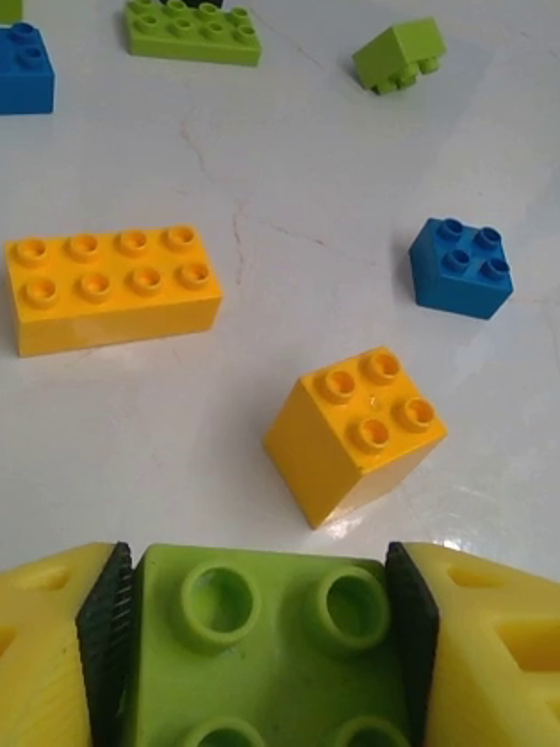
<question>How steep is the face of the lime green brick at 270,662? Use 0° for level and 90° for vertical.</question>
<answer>3 degrees</answer>
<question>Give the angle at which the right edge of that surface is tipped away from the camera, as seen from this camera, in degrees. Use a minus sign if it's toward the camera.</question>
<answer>16</answer>
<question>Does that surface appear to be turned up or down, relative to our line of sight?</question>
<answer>Up</answer>
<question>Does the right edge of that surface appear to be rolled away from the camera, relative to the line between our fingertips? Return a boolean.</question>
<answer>True</answer>
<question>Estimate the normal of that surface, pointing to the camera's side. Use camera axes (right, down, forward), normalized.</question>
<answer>x=0.28, y=-0.49, z=-0.83</answer>
